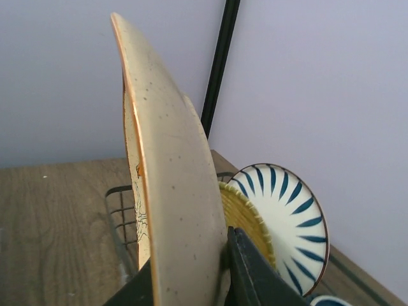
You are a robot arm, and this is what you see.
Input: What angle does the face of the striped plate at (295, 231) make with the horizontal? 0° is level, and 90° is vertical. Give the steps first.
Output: Normal (right, down, forward): [-0.78, -0.13, -0.61]
Up: [0.21, -0.88, -0.42]
Result: 78°
